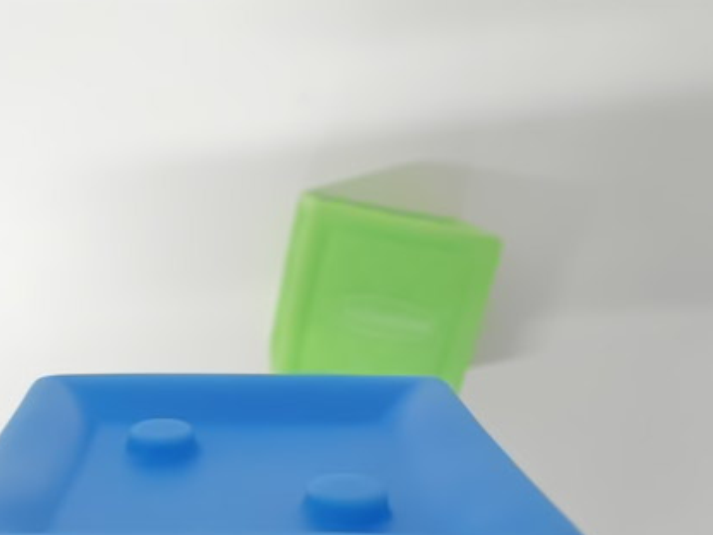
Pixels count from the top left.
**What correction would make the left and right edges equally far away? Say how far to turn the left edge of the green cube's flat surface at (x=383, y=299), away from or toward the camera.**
Turn it away from the camera by 8°.

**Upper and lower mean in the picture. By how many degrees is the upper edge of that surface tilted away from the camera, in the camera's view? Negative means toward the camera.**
-7

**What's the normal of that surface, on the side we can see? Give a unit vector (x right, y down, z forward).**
(0.10, 0.08, -0.99)

